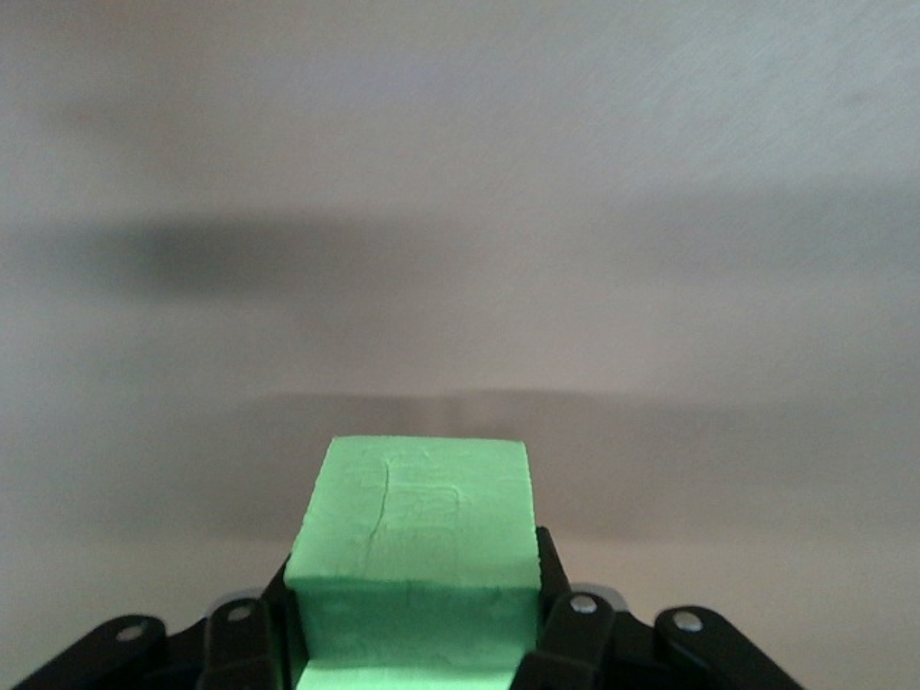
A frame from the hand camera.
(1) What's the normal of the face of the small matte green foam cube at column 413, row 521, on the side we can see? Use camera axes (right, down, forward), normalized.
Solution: [0.04, -0.90, -0.43]
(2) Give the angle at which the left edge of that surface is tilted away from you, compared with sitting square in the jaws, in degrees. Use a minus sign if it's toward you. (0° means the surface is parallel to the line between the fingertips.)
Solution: -3
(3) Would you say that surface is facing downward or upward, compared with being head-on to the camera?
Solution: Upward.
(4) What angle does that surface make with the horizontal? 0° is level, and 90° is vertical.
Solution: 84°.
